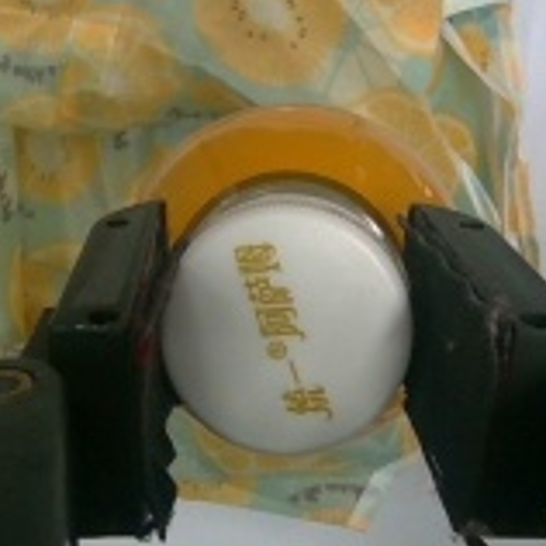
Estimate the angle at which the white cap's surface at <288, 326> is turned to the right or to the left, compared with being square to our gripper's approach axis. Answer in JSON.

{"direction": "left", "degrees": 4}

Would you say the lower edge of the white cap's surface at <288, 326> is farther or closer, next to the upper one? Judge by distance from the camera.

farther

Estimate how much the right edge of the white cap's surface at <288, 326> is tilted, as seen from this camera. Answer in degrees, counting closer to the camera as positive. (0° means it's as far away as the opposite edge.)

-1

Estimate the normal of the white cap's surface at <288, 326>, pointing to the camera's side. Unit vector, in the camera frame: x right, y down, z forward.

[0.00, 0.22, -0.97]

